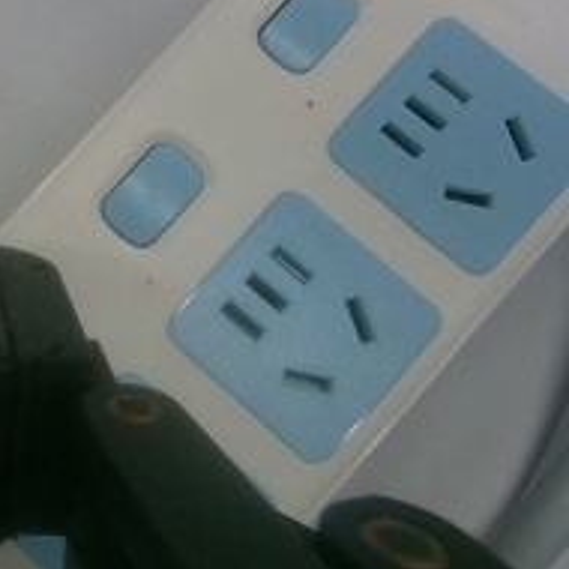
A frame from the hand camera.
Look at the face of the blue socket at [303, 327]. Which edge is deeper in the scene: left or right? Right
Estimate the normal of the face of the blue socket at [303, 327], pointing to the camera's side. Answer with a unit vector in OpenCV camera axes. x=0.44, y=-0.09, z=-0.90
